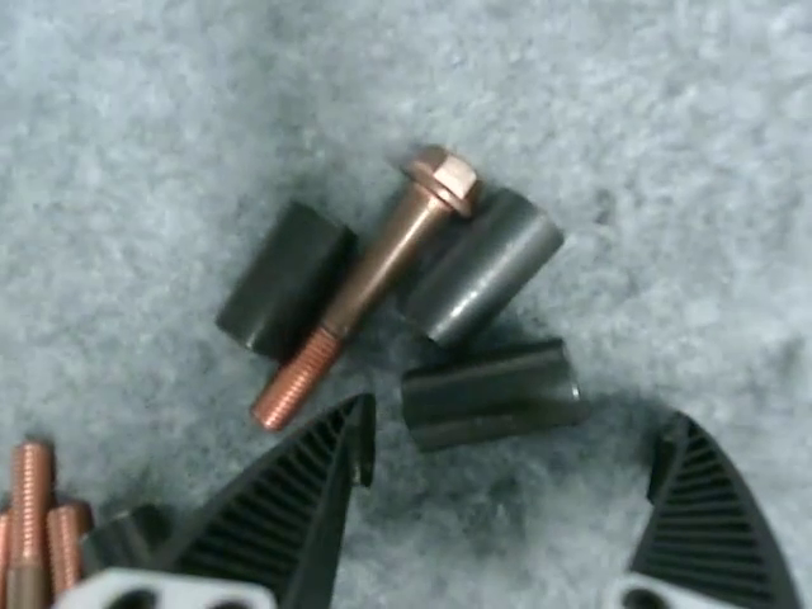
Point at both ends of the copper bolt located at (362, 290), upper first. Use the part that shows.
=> (461, 159) and (261, 425)
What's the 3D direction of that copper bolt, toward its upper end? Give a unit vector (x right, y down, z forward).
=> (0.60, -0.78, -0.16)
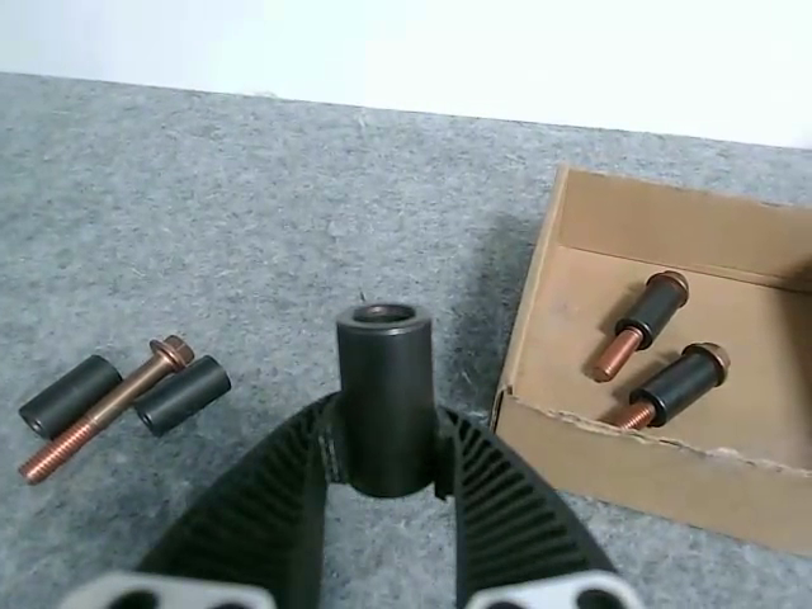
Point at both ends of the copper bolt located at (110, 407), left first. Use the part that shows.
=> (26, 480) and (185, 342)
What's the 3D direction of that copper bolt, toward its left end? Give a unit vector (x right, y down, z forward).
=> (-0.56, 0.63, -0.53)
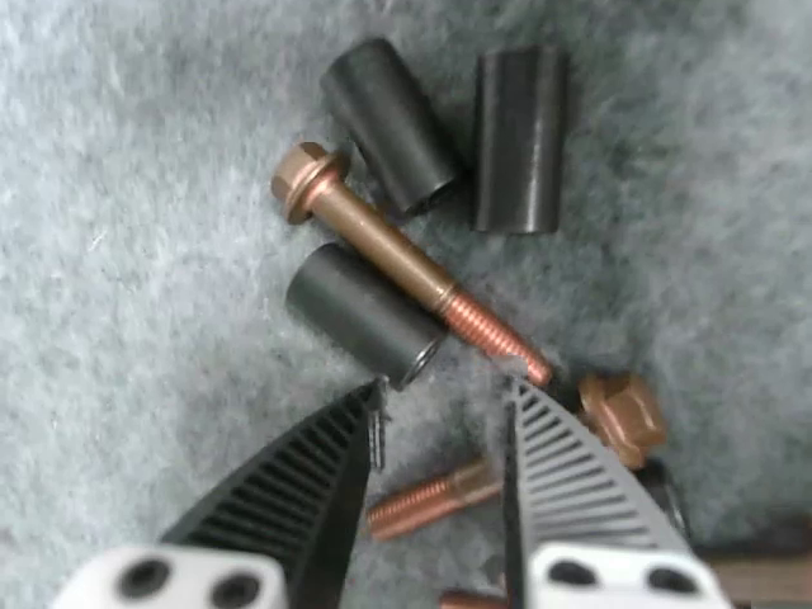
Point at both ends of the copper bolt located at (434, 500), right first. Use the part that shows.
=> (497, 473) and (369, 528)
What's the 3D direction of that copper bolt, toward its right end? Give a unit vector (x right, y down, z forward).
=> (0.83, -0.47, -0.31)
